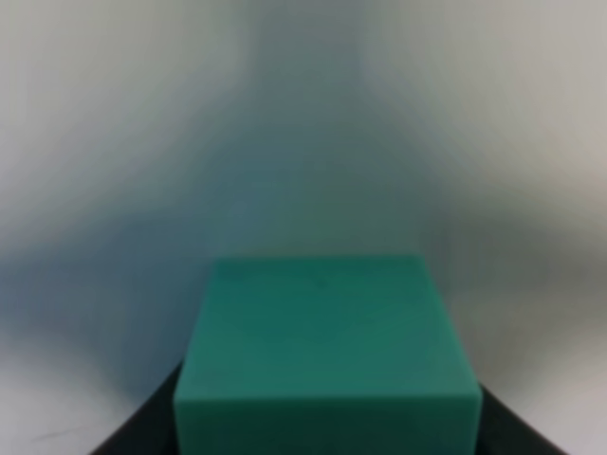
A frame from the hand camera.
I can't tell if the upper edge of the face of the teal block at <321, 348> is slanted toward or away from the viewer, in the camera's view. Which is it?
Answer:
away from the viewer
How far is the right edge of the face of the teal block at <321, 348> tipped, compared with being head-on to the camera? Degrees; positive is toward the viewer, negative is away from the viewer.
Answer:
-2
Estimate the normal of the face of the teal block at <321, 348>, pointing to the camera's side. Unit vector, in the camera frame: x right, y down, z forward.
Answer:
x=0.00, y=-0.87, z=-0.49
